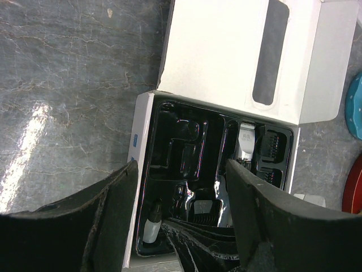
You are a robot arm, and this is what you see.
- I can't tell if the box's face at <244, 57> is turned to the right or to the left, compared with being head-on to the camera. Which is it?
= to the right
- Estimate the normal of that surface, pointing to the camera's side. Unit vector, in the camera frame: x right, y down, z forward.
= [0.46, 0.11, -0.88]
